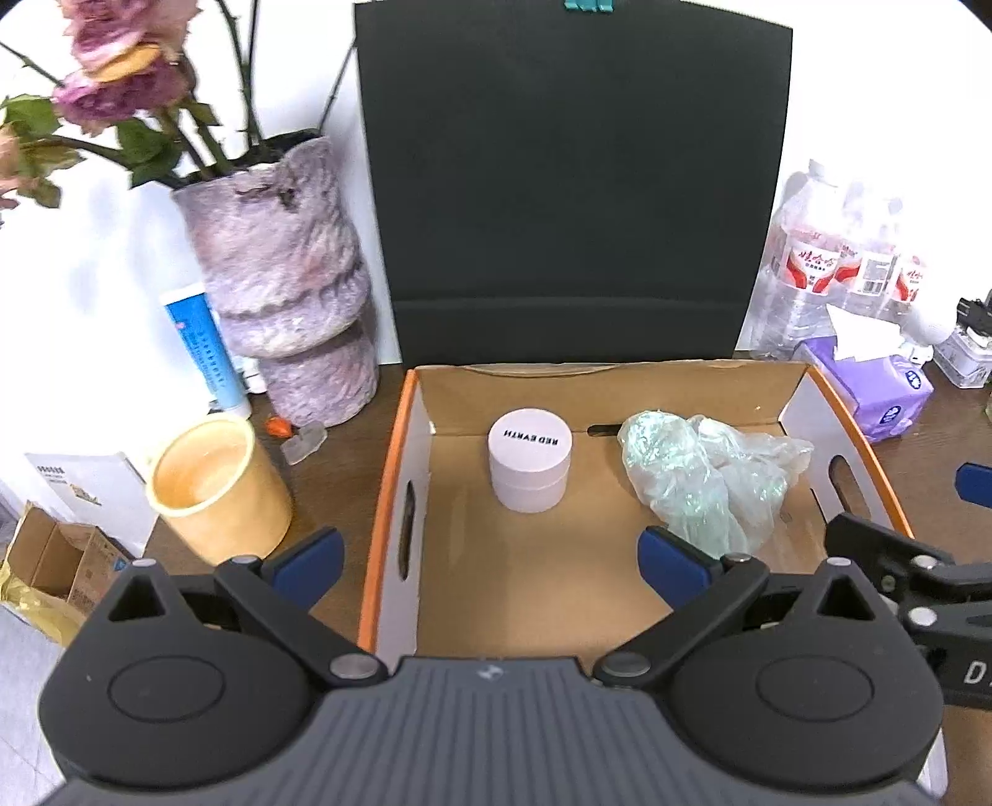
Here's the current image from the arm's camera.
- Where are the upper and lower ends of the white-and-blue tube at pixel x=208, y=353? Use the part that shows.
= x=179, y=285 and x=241, y=420
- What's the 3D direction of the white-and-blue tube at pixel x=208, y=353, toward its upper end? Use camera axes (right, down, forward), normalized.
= [-0.07, -0.76, -0.64]
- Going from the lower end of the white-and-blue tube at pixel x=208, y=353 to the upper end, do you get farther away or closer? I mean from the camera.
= Closer.
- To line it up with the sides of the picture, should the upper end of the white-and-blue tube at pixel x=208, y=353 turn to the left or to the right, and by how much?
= Turn it 25 deg to the right.
